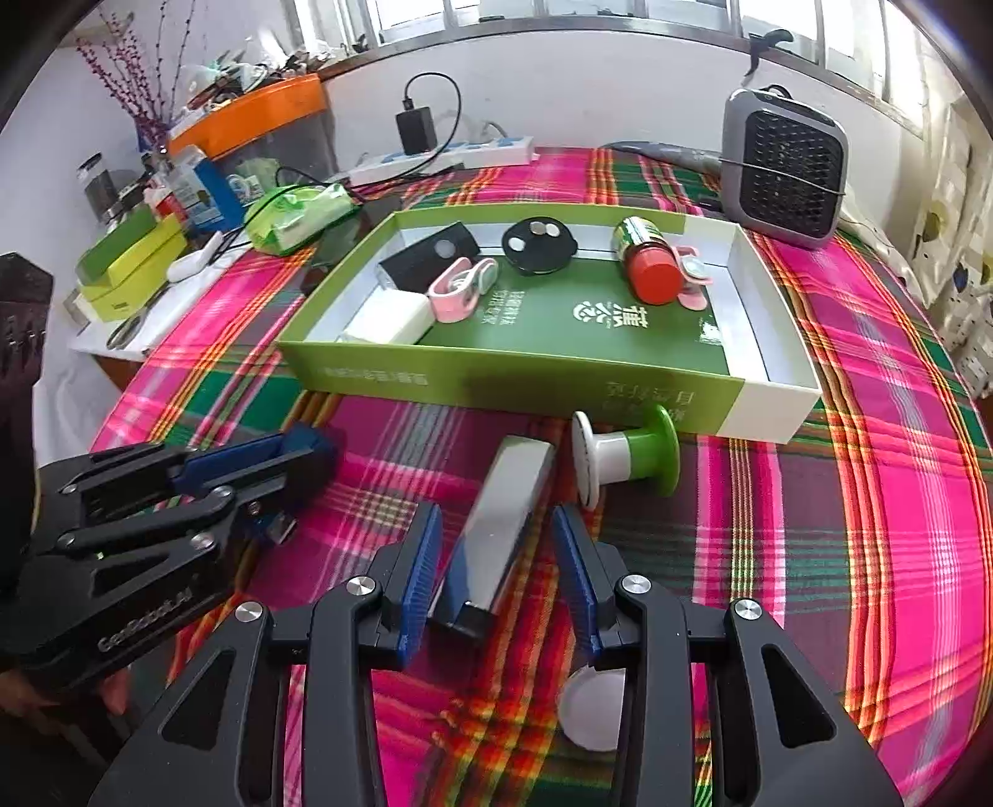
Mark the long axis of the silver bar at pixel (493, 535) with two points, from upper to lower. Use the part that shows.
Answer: (528, 436) and (456, 633)
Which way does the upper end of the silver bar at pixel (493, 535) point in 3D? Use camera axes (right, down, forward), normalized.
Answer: x=0.32, y=-0.75, z=0.58
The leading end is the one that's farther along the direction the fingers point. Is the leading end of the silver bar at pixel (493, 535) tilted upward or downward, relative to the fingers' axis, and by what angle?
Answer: Upward by 39 deg
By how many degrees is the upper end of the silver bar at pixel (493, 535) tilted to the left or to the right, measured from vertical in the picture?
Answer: To the right by 20 deg
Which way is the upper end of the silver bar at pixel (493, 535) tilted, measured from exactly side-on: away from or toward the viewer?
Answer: Away from the viewer
